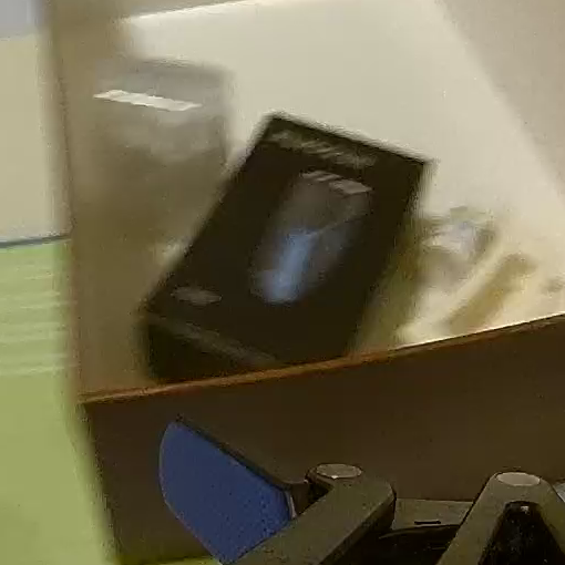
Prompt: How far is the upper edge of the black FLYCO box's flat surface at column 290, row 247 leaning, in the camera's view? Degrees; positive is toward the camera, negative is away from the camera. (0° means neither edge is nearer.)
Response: -41

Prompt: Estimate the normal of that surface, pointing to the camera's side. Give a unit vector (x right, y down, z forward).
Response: (0.07, -0.62, -0.78)

